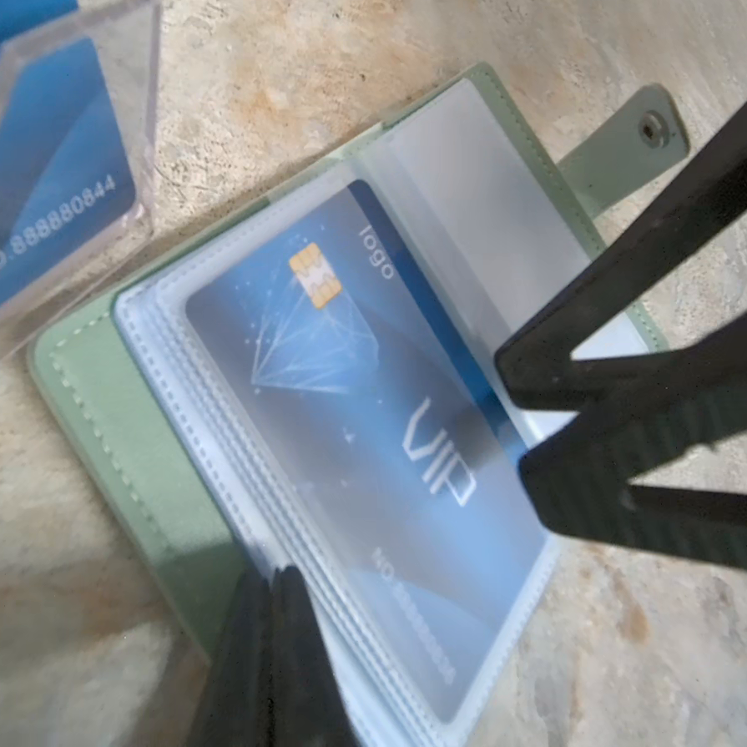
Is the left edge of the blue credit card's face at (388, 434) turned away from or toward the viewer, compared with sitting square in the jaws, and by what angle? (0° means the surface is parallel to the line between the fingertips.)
27 degrees toward the viewer
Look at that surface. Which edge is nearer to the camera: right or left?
The left edge
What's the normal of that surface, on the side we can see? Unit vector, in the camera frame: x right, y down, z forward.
[0.62, -0.16, -0.77]
